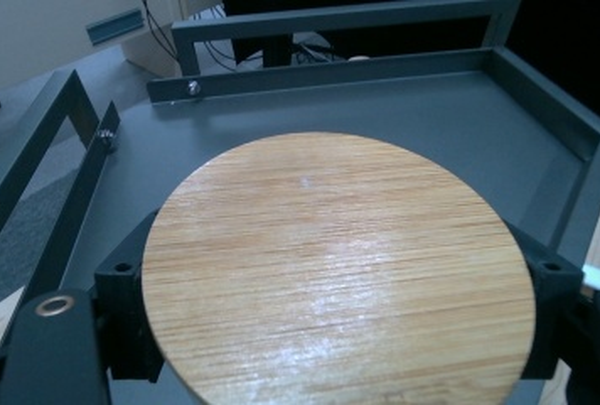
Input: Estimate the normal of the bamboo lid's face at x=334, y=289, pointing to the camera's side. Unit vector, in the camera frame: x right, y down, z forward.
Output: [0.06, -0.70, -0.71]
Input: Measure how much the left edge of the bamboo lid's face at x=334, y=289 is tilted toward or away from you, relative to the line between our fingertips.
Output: 1° toward
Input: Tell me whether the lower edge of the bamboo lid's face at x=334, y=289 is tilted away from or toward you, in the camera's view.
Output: Toward
